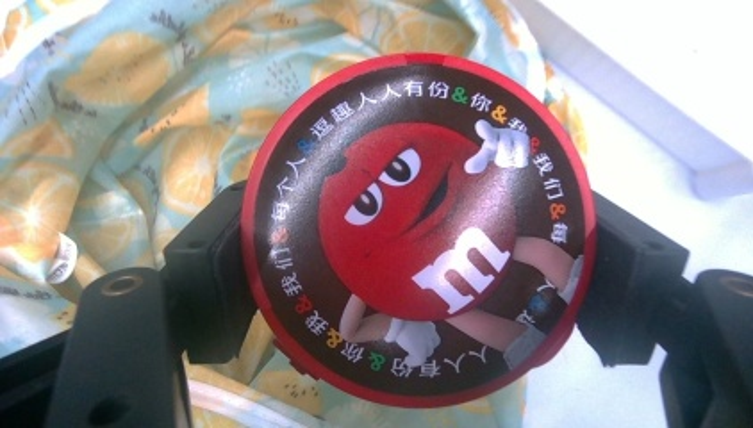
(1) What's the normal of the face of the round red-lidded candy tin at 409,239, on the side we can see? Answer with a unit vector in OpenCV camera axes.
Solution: [-0.01, 0.07, -1.00]
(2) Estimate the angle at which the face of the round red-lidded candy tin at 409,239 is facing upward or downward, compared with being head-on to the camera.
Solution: down by 8 deg
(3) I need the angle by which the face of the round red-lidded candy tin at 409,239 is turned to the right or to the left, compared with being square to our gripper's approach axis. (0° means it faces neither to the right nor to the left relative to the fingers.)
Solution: 0 deg
